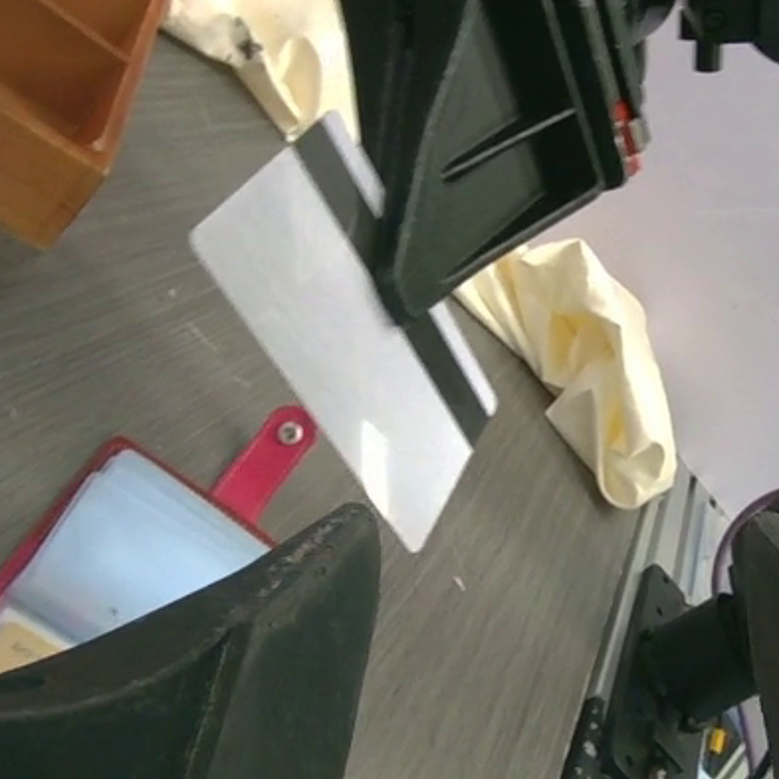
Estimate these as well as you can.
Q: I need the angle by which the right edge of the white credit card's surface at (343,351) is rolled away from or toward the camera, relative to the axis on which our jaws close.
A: away from the camera by 62°
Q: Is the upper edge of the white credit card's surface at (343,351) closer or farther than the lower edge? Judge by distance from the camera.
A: farther
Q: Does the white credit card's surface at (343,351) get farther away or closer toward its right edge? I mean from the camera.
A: farther away
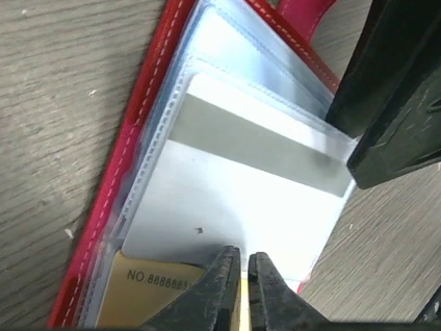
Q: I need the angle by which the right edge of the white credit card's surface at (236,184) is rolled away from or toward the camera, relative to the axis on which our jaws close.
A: away from the camera by 40°
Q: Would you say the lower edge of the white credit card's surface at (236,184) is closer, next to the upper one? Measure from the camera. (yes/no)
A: no
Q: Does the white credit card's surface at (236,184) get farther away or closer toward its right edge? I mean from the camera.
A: farther away
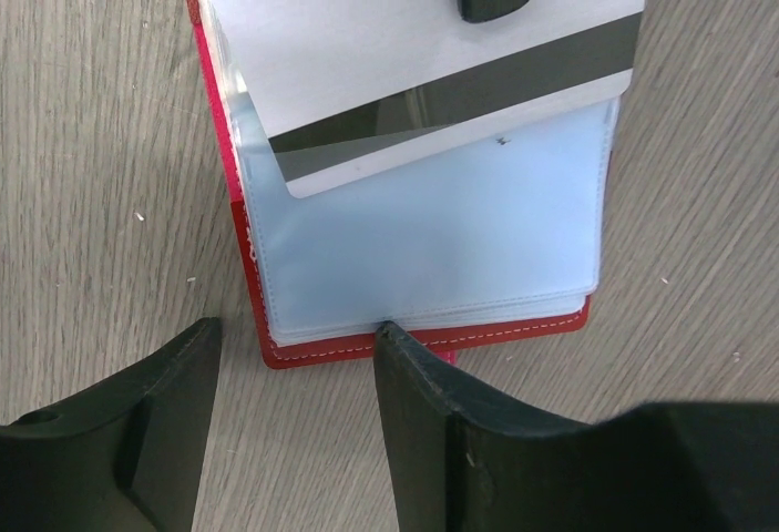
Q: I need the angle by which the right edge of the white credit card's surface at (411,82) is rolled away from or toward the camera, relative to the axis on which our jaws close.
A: away from the camera by 1°
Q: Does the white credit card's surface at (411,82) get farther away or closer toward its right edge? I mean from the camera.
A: farther away
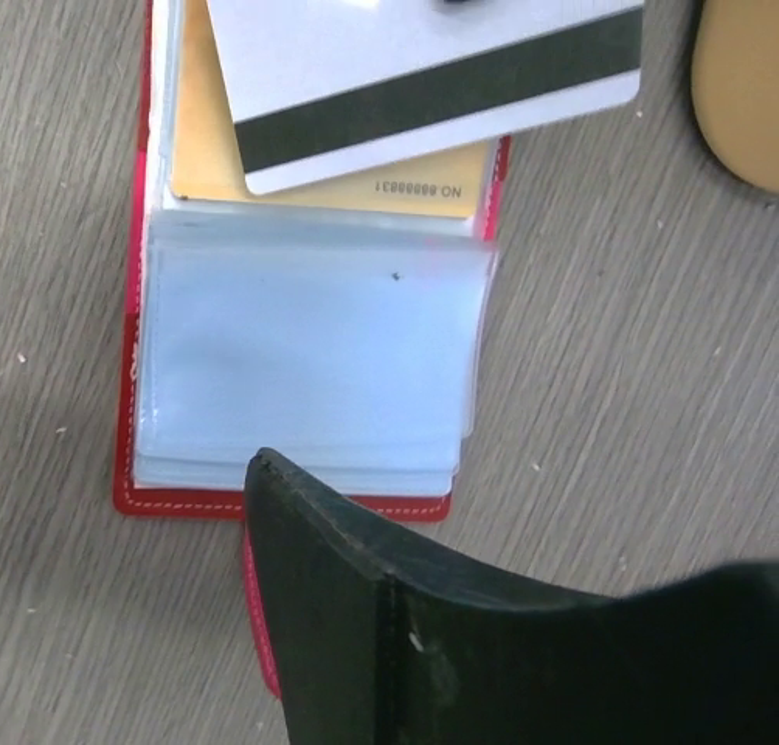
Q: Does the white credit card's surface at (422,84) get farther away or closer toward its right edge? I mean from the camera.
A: farther away
